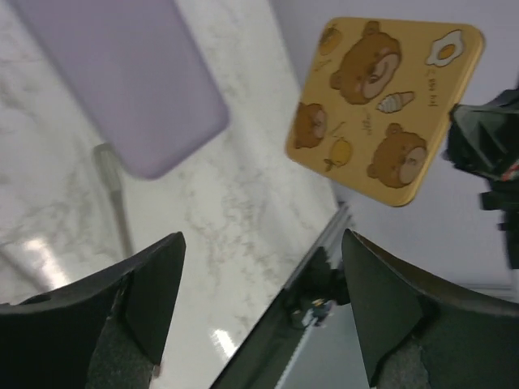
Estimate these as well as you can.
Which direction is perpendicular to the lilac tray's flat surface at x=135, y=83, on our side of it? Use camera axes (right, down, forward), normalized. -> (0.78, -0.13, -0.61)
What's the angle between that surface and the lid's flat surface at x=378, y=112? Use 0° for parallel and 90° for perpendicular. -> 83°
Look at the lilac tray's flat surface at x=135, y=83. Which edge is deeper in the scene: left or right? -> the right edge
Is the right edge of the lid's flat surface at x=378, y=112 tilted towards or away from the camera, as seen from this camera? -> towards the camera
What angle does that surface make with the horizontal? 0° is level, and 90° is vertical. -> 83°
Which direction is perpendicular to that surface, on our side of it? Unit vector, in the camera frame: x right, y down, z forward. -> (-0.72, -0.06, -0.70)
